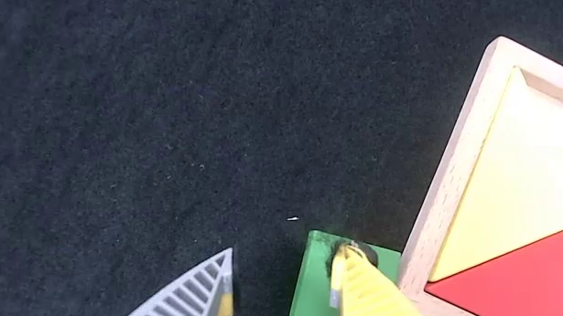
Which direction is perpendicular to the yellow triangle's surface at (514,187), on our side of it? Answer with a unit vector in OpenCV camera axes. (0.11, -0.23, -0.97)
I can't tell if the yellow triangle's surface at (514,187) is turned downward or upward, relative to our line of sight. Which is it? Up
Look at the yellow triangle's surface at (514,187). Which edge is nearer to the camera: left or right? Left
